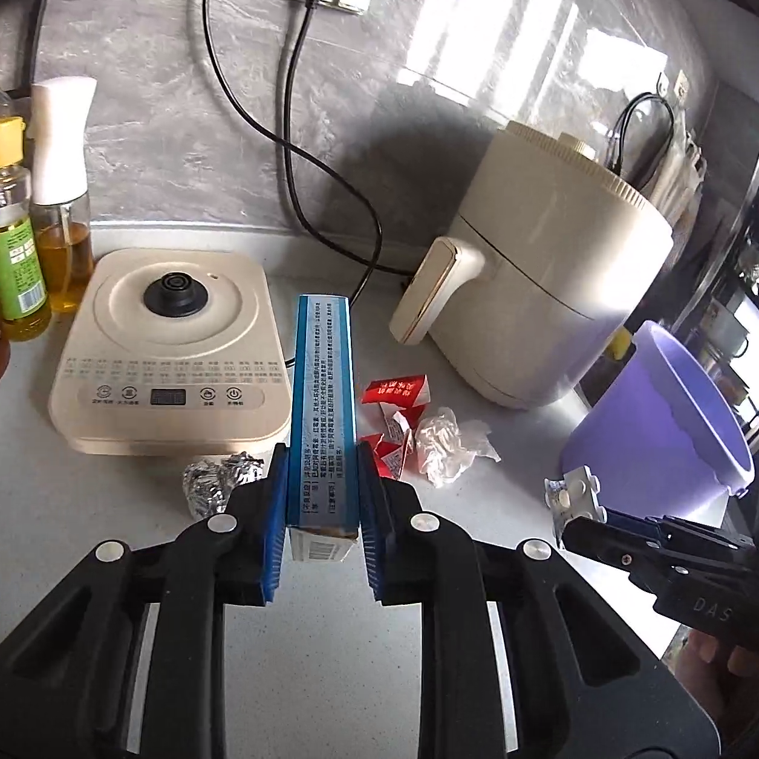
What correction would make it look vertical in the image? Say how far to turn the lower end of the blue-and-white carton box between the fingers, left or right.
turn it 1 deg left
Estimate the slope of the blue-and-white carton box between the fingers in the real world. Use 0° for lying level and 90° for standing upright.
5 deg
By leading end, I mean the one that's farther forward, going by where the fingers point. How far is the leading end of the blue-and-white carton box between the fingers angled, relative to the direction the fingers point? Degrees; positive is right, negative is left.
0
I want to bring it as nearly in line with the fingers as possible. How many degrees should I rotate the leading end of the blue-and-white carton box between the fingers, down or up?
turn it 34 deg down
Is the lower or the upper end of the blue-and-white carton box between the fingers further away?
upper
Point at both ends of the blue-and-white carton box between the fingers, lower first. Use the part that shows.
(325, 561) and (322, 294)
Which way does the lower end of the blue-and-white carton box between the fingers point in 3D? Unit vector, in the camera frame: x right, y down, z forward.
(0.11, 0.79, -0.60)
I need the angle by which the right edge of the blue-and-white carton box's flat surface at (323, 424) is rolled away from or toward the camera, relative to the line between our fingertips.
2 deg toward
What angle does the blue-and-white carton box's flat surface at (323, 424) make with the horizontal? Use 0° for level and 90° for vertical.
17 deg
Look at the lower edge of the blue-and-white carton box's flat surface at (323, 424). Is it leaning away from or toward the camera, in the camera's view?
toward
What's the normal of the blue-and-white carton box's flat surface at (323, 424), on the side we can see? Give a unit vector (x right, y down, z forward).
(0.11, -0.61, -0.78)
